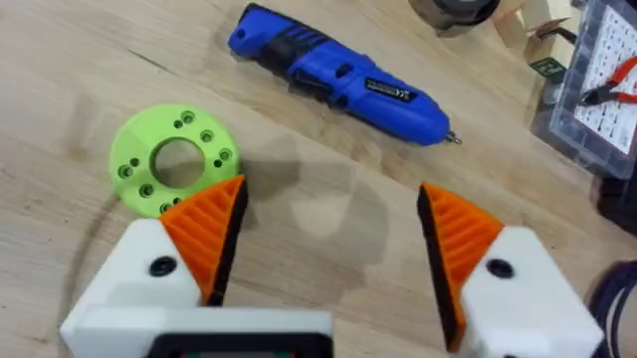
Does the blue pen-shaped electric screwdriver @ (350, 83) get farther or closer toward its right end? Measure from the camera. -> farther
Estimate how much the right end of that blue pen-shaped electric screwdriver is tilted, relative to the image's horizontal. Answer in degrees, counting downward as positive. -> 29
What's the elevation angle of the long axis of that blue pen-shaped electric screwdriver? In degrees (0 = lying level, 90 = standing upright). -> 4°
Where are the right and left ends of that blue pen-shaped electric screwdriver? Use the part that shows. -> (460, 143) and (237, 20)
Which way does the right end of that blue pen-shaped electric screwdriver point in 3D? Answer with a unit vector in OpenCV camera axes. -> [0.88, 0.41, 0.23]
